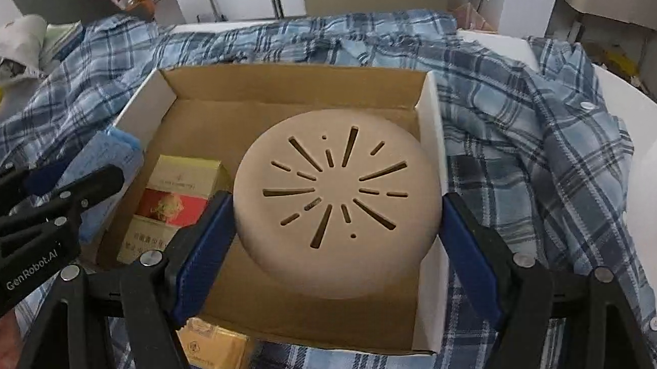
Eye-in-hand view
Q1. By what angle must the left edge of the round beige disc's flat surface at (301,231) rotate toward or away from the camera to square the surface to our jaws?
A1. turn it 2 degrees toward the camera

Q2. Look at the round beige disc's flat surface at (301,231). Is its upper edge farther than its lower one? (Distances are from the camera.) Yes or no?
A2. yes

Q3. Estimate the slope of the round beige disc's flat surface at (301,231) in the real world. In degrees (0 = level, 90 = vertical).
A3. 6 degrees

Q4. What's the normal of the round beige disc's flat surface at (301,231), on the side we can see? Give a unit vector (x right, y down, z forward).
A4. x=-0.05, y=-0.55, z=-0.83

